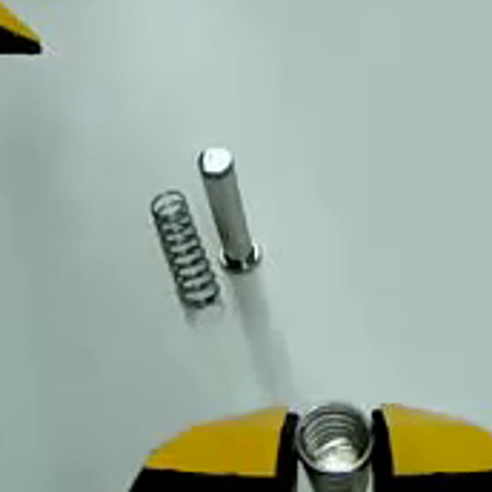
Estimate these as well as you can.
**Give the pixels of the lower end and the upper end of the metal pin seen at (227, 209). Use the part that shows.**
(245, 270) and (210, 147)

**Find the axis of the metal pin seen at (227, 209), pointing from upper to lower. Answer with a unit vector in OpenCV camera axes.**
[0.15, 0.56, 0.81]

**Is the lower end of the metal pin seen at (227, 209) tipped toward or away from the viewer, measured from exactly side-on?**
Away from the viewer

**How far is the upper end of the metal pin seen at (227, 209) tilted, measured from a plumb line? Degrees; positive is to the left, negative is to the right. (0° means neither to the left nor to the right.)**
1

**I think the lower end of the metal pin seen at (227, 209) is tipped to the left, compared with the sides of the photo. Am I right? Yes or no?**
No

